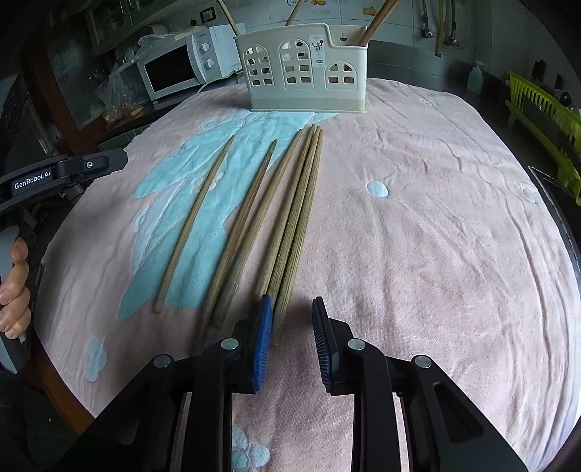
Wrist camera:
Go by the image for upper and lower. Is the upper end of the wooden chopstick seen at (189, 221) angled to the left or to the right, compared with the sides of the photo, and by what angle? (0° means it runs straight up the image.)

23 degrees to the right

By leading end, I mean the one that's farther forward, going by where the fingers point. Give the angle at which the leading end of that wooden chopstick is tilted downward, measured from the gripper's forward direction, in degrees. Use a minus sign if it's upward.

-42

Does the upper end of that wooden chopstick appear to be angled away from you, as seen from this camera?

yes

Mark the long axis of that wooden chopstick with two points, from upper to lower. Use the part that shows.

(233, 134) and (157, 313)

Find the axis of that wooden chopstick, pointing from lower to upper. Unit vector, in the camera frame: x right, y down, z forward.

(0.08, -0.80, 0.59)

